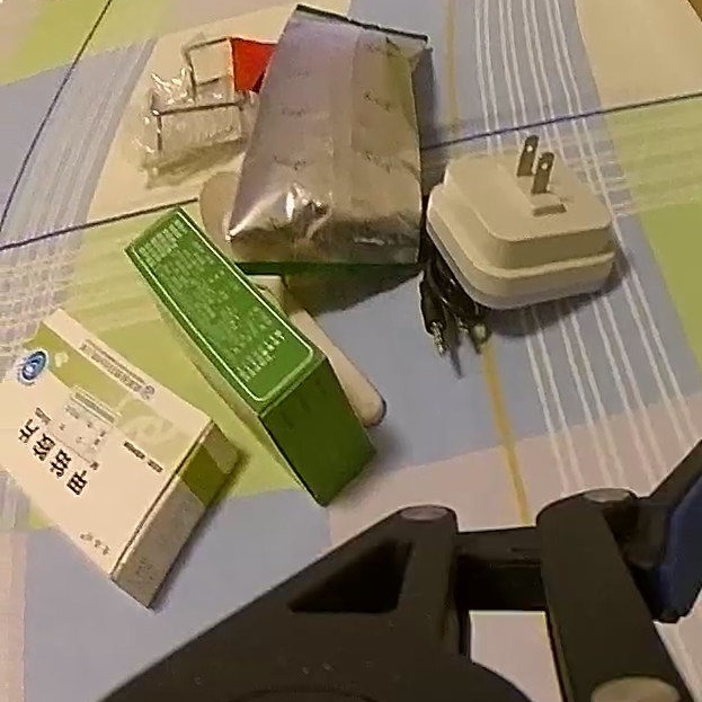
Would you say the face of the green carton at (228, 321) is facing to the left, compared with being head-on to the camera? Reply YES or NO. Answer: YES
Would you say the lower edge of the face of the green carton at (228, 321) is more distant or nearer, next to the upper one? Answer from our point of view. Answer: nearer
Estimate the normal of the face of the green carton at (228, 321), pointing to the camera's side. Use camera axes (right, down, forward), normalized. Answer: x=-0.29, y=-0.62, z=-0.73
